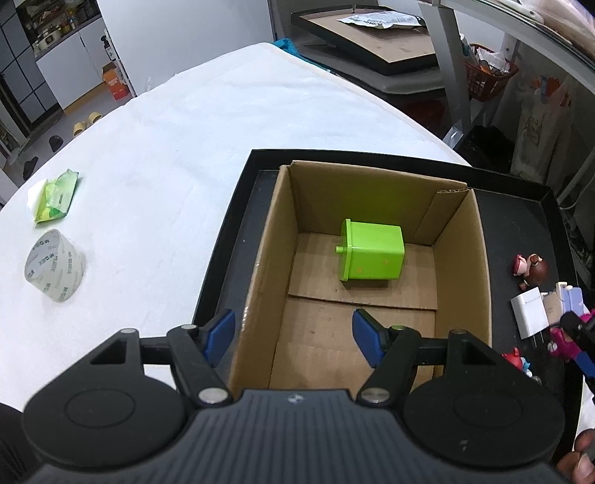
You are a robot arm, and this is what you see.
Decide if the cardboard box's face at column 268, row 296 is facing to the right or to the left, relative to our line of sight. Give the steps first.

Normal (right, down, forward): [0.98, 0.08, -0.20]
Result: Right.

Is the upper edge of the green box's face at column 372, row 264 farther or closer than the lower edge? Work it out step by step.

Normal (right, down, forward): [-0.03, 0.48, -0.88]
Result: Closer.

